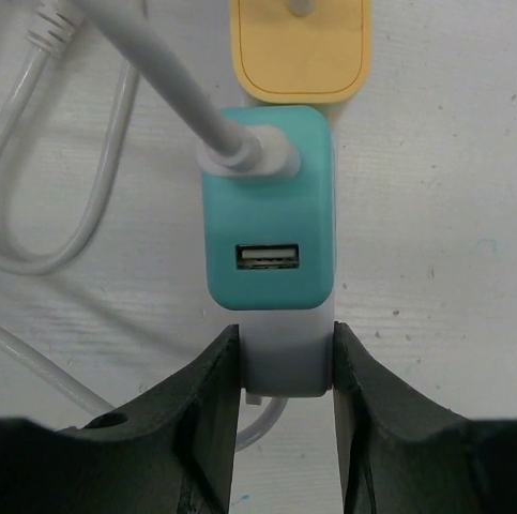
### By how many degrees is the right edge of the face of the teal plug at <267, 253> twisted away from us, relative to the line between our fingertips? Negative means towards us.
3

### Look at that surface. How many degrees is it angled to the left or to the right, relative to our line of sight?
2 degrees left

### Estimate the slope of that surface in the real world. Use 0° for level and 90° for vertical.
11 degrees

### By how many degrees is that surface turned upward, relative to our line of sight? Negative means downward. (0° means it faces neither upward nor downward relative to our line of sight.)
-13

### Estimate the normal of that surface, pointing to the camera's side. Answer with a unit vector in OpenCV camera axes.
x=-0.06, y=0.24, z=-0.97

